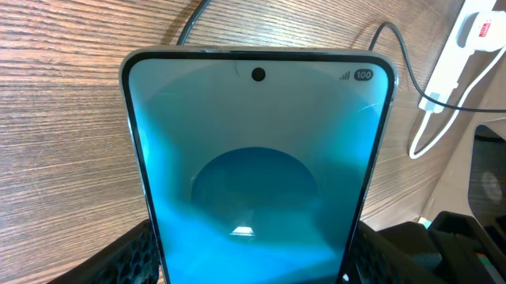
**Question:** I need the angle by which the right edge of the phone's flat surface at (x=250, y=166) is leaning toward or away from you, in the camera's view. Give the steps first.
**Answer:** Normal (right, down, forward): x=-0.03, y=0.44, z=-0.90
Result: 3° toward.

